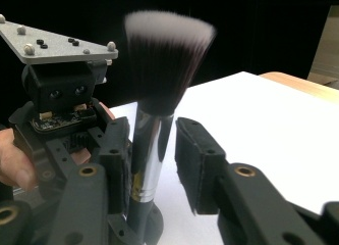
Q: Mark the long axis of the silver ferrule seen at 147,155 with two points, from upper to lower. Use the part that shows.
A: 155,111 and 139,201
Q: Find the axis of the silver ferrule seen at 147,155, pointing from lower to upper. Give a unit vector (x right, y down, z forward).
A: [0.19, -0.90, -0.40]
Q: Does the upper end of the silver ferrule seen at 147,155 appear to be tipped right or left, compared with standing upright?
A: right
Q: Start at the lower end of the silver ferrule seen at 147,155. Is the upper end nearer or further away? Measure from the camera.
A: nearer
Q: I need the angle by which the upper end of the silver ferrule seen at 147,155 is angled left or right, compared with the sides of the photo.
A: 10 deg right
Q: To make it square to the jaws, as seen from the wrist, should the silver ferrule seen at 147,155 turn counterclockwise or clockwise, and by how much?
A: turn it 6 deg counterclockwise
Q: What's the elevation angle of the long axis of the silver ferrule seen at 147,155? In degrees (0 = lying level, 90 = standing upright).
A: 73 deg
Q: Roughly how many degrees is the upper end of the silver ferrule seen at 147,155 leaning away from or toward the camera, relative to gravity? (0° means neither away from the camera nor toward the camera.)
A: 5 deg away
